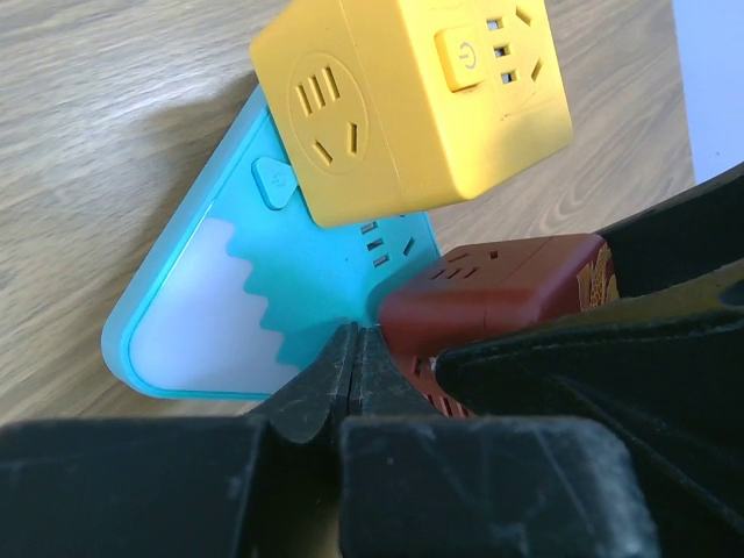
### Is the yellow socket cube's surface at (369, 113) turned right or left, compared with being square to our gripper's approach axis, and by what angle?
left by 37°

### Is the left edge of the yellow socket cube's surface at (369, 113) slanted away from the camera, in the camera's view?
yes

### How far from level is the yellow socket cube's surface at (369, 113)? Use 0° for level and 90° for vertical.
78°

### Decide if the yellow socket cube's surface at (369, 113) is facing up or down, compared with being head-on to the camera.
down

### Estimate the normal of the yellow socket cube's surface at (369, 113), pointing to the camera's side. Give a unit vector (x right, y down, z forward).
[-0.59, 0.45, -0.67]

